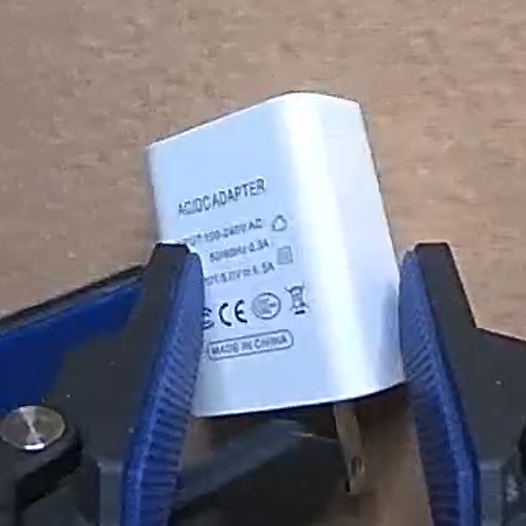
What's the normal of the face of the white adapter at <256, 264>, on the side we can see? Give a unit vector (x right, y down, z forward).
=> [-0.56, -0.04, -0.83]
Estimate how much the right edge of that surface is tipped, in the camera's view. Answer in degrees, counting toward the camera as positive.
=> 35
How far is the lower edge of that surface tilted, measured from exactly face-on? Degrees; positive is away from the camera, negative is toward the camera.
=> -3
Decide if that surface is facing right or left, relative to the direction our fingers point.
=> Left.
